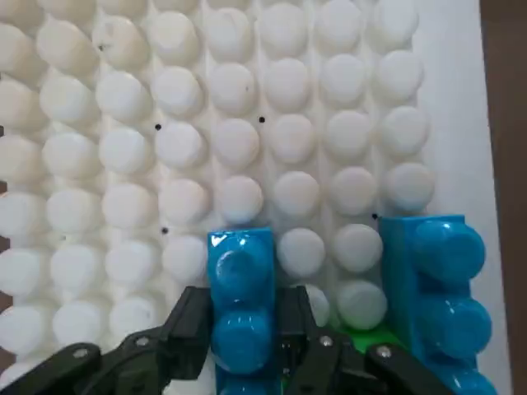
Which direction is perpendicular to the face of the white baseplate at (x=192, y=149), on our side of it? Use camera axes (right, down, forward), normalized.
[-0.01, -0.02, -1.00]
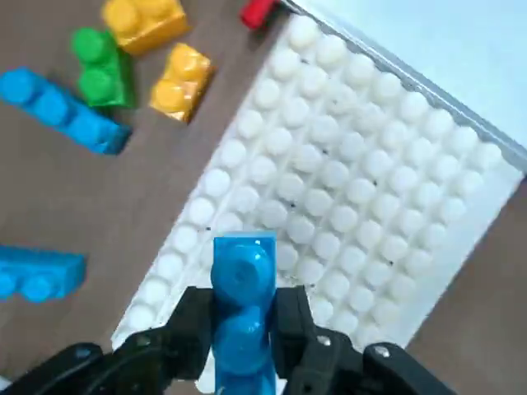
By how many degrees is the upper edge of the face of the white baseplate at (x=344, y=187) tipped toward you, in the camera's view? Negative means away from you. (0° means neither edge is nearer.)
8
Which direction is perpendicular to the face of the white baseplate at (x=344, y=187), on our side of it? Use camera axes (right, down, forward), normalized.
[0.06, 0.16, -0.99]
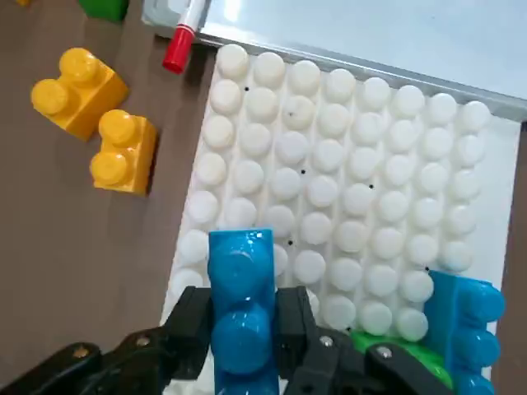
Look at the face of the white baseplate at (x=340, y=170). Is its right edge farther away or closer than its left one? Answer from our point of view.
farther away
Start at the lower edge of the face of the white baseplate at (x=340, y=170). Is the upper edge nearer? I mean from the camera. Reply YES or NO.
NO
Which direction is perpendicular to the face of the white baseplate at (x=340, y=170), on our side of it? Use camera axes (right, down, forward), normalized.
[0.08, -0.09, -0.99]
